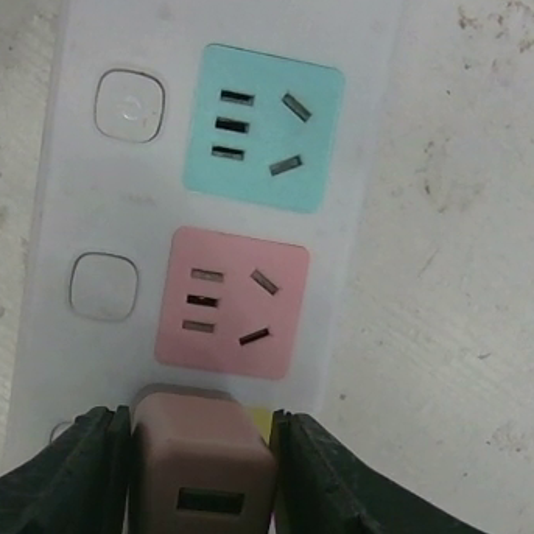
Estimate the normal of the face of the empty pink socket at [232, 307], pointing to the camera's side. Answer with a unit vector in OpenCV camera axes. x=0.22, y=0.09, z=-0.97
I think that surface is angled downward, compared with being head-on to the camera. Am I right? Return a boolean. True
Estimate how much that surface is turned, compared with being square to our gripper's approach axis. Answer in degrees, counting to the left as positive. -10
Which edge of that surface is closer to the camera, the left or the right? The left edge.
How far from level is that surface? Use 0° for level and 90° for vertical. 0°.
